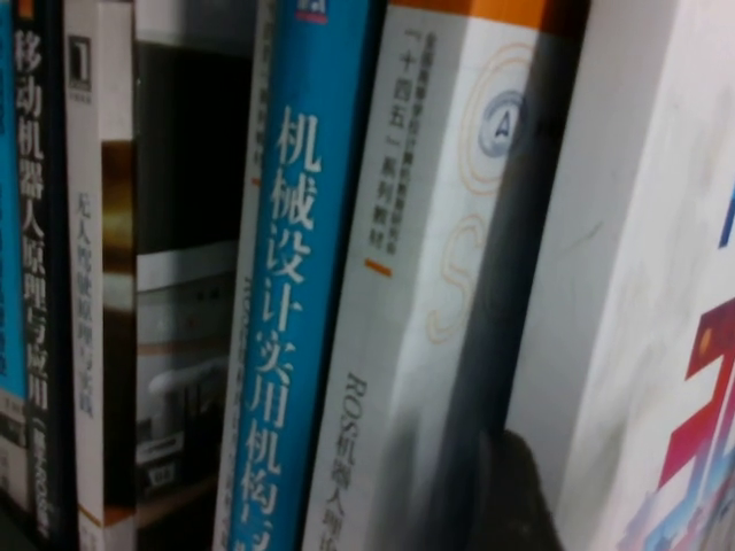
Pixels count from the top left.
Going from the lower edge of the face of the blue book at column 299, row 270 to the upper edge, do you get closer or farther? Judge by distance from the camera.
closer
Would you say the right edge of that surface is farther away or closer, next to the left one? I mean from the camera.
closer
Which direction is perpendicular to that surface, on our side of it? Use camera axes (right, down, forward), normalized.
x=-0.52, y=0.23, z=-0.82
